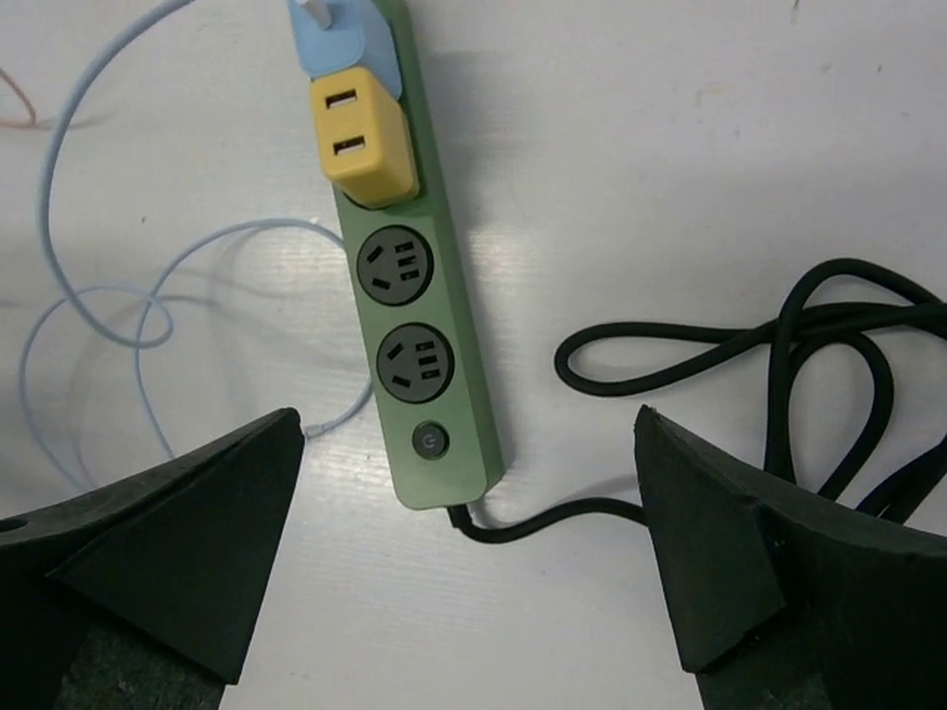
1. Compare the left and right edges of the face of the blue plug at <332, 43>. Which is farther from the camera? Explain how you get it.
Normal (right, down, forward): (-0.23, 0.02, -0.97)
Result: the left edge
